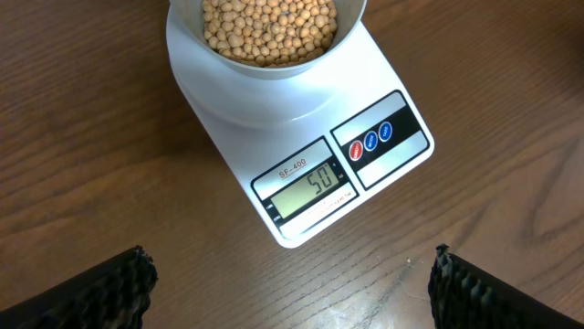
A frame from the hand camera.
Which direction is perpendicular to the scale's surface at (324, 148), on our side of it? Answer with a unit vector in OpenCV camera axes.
x=0.13, y=-0.03, z=-0.99

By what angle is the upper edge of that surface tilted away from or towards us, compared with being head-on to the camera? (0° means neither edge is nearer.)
5 degrees away.

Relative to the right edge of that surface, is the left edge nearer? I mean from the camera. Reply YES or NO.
YES

